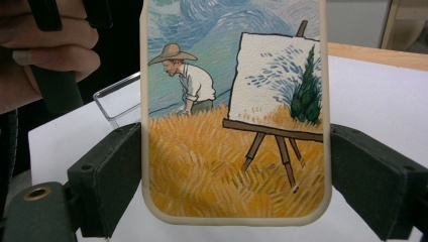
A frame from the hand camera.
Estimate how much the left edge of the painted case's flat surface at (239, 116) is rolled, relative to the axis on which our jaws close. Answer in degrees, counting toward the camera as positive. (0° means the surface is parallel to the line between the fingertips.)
-2

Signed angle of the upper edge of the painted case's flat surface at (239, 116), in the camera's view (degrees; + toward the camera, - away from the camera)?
-3

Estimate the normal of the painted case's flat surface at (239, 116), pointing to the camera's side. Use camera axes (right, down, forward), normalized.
[-0.03, -0.04, -1.00]

